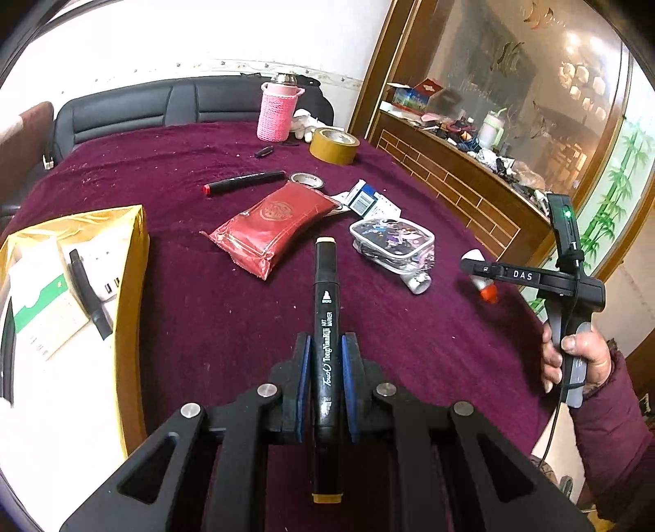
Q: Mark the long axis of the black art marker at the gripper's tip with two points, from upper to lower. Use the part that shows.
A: (326, 236) and (328, 503)
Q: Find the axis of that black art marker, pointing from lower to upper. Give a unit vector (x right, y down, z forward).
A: [-0.01, -0.78, 0.63]
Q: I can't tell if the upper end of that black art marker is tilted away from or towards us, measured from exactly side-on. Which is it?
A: Away from us
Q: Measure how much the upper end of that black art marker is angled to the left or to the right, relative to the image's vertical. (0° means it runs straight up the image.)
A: 0 degrees
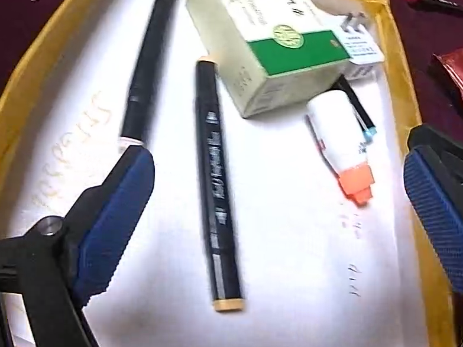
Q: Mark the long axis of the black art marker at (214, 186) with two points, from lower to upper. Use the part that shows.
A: (231, 311) and (204, 58)
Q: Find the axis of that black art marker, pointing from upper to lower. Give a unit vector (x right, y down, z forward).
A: [0.11, 0.94, -0.32]
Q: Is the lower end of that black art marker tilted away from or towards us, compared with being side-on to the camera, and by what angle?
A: 19 degrees towards us
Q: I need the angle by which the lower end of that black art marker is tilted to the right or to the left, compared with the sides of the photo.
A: 6 degrees to the right
